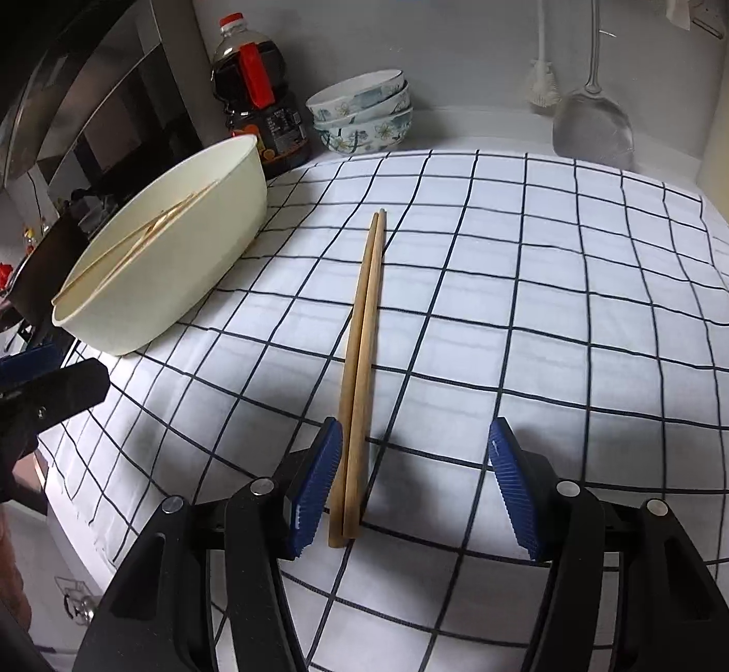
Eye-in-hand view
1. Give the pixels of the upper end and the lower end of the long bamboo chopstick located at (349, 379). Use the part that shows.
(375, 212) and (335, 547)
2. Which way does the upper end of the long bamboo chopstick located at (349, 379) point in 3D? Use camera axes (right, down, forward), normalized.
(0.09, -0.81, 0.58)
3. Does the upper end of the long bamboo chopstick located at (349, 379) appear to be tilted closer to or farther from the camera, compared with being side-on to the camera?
Farther
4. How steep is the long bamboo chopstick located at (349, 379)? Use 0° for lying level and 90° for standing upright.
0°
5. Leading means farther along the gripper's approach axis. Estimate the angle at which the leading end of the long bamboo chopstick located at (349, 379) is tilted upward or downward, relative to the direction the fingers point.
Up by 42°
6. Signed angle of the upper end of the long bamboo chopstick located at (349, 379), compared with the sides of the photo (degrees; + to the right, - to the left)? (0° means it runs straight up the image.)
7
